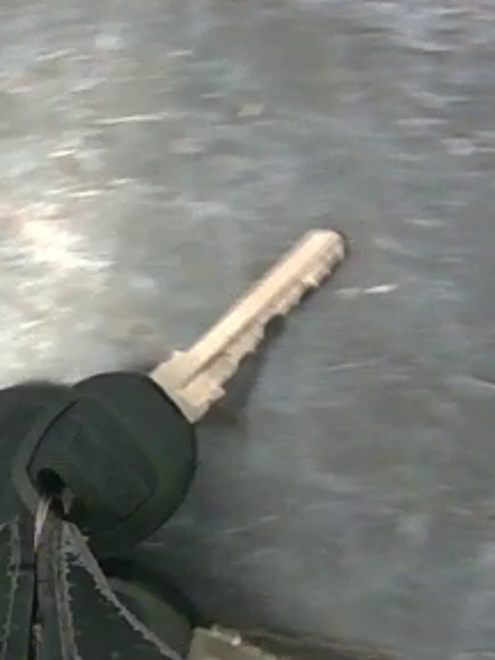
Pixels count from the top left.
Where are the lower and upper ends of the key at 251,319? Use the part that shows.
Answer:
170,402 and 336,231
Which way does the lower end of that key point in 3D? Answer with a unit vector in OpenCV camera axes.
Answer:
x=-0.68, y=0.72, z=0.15
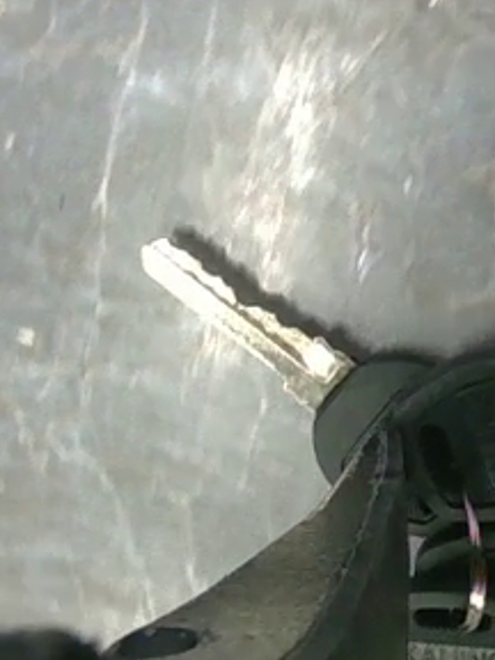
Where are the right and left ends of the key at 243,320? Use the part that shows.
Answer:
338,387 and 142,249
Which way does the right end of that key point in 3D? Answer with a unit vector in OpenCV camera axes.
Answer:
x=0.80, y=0.58, z=-0.17
